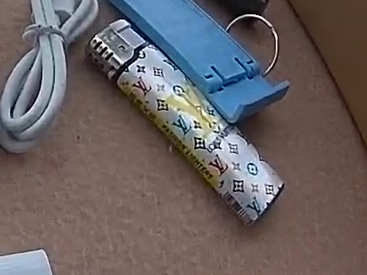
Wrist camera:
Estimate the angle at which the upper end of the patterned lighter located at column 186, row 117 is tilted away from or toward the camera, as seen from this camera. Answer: 10° away.
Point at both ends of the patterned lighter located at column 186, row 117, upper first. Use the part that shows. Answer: column 99, row 30 and column 265, row 211
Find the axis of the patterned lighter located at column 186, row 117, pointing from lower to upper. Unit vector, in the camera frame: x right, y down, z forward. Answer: x=-0.69, y=-0.71, z=0.15
